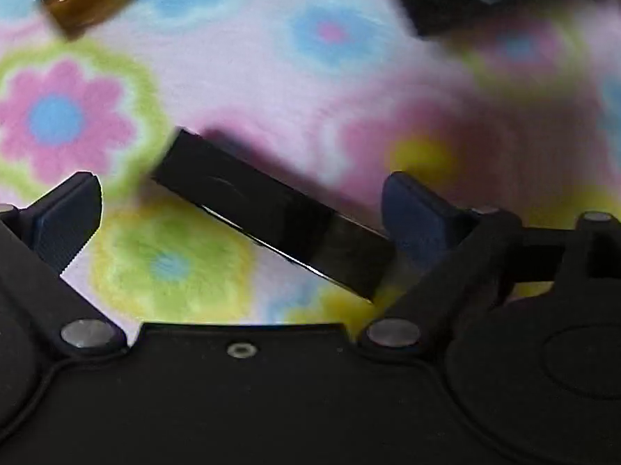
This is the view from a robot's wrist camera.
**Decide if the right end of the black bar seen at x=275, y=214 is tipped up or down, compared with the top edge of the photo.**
down

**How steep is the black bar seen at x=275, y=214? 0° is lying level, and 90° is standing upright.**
6 degrees

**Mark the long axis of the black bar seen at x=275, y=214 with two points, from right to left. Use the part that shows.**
x=386, y=275 and x=166, y=149

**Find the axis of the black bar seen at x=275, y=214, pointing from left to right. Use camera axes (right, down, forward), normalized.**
x=0.87, y=0.50, z=0.06

